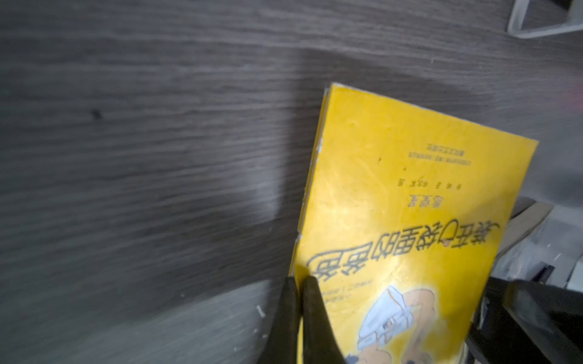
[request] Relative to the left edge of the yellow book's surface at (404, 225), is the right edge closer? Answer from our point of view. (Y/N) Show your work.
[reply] Normal (right, down, forward): x=0.30, y=0.29, z=-0.91
Result: N
